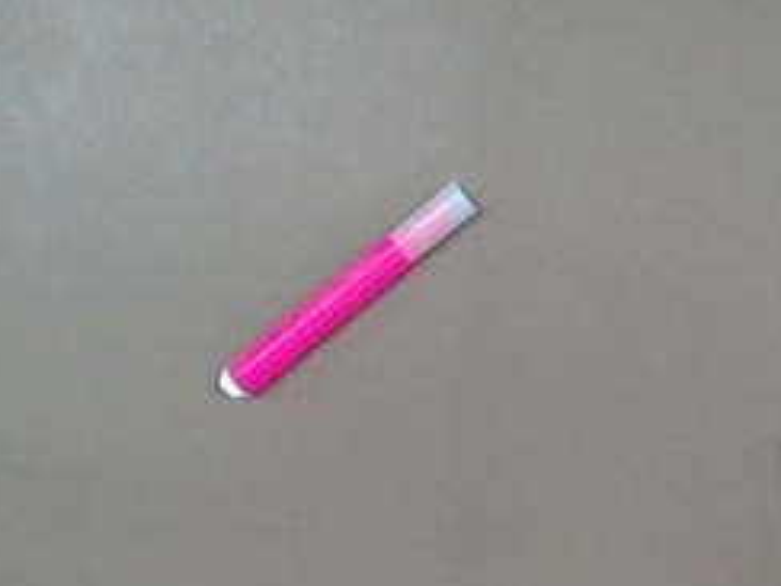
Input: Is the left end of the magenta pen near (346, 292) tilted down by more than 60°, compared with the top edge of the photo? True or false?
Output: false
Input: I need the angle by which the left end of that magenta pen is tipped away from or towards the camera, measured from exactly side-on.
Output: 9° away
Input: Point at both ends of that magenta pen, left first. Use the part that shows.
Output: (225, 392) and (466, 193)
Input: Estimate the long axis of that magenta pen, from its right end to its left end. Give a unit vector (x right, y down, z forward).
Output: [-0.77, 0.63, 0.13]
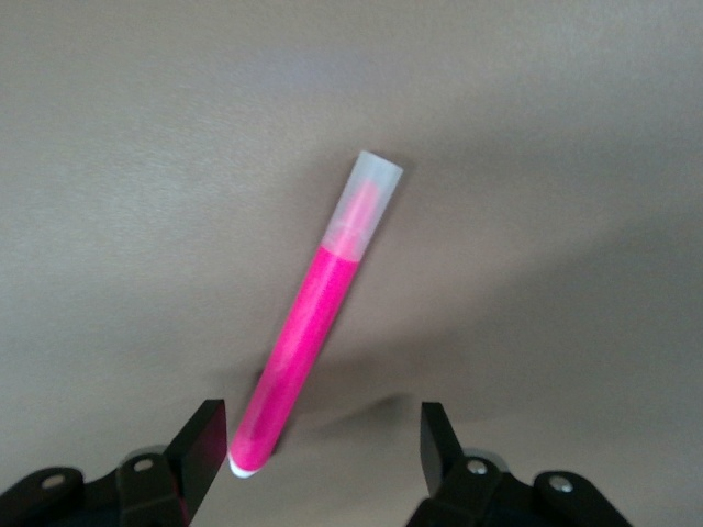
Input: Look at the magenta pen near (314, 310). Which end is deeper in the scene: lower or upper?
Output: lower
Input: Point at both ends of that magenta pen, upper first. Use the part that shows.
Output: (383, 159) and (239, 476)
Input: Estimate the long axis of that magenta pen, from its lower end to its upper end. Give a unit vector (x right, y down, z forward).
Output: [0.41, -0.90, -0.17]
